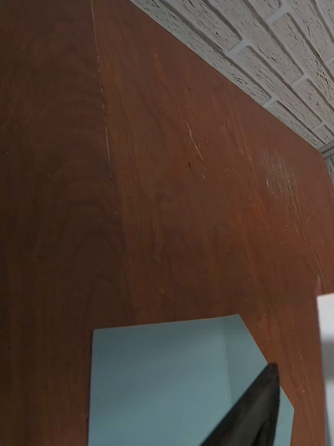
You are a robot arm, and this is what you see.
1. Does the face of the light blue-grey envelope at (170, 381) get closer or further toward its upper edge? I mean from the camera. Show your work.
Normal (right, down, forward): x=0.55, y=-0.40, z=-0.74
Result: Further.
